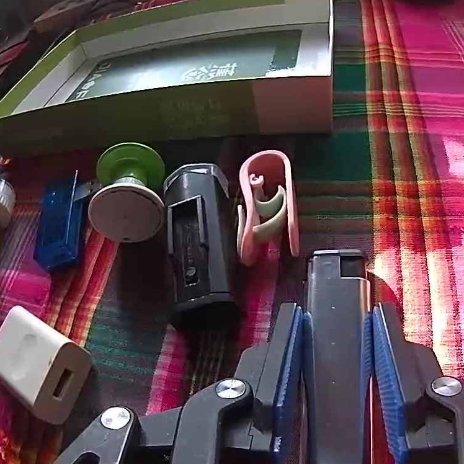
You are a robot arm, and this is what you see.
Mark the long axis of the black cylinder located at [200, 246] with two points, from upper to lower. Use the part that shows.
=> [197, 163] and [207, 329]
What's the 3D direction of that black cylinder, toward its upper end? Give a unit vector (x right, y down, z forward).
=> (-0.09, -0.81, 0.58)
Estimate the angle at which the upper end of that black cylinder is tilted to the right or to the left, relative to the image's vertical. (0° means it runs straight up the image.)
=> left by 4°
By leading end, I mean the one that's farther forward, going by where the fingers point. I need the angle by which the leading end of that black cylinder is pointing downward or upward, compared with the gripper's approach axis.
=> up by 40°
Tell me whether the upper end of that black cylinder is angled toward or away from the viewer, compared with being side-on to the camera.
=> away
